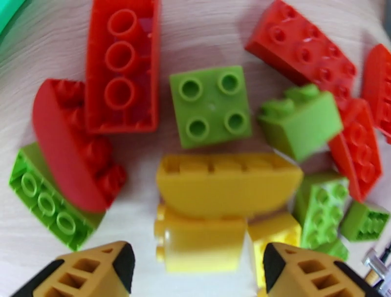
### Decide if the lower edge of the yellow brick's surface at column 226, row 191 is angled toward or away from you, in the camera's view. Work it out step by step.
Normal (right, down, forward): x=0.06, y=0.24, z=-0.97
Result: Away.

